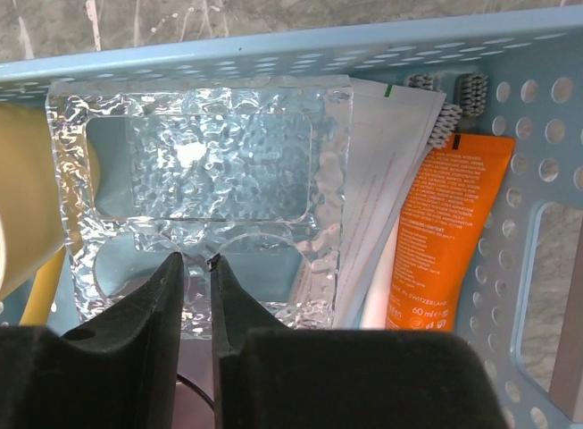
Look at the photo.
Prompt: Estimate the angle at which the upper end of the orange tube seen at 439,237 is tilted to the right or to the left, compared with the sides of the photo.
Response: 16° to the right

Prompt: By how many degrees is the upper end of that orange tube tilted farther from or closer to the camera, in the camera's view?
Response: 11° closer to the camera

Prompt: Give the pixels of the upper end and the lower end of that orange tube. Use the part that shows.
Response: 469,131 and 410,338

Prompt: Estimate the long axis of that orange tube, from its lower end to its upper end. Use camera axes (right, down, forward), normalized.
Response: x=0.18, y=-0.96, z=-0.20

